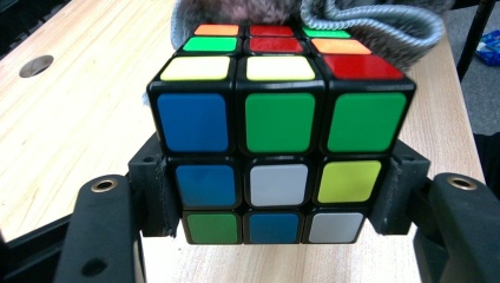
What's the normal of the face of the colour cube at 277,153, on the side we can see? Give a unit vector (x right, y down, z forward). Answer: x=-0.02, y=0.55, z=-0.83
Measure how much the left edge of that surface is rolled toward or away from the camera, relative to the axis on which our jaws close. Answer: away by 1 degree
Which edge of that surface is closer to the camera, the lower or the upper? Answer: upper
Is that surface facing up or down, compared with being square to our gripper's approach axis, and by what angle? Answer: down by 16 degrees
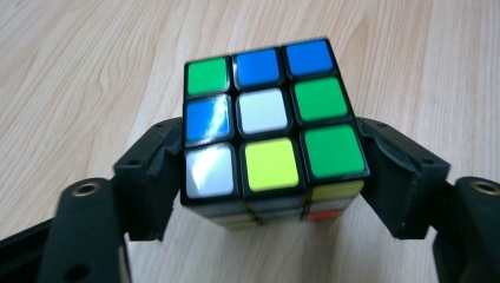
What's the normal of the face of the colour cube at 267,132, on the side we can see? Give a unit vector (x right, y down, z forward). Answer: x=-0.13, y=-0.41, z=-0.90
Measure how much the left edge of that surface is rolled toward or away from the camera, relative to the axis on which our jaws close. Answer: away by 8 degrees
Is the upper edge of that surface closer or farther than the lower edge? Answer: farther
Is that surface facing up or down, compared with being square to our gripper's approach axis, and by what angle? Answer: up by 42 degrees
